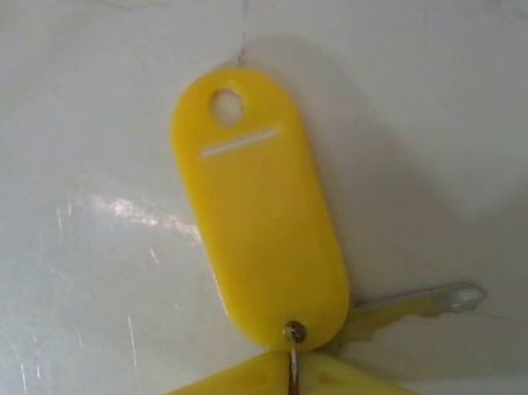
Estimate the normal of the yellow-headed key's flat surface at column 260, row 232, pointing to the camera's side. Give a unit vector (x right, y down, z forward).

(-0.25, 0.25, -0.94)

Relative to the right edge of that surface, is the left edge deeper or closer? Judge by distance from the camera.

Deeper.

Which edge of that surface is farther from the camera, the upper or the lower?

Lower.

